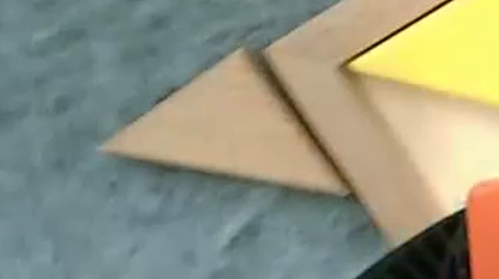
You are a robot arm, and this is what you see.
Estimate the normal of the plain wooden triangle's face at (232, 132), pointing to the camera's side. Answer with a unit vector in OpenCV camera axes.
x=-0.33, y=0.27, z=-0.90

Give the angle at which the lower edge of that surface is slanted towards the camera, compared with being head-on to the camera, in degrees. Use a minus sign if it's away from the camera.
-16

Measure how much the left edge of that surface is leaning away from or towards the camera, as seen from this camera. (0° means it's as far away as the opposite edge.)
away by 21°

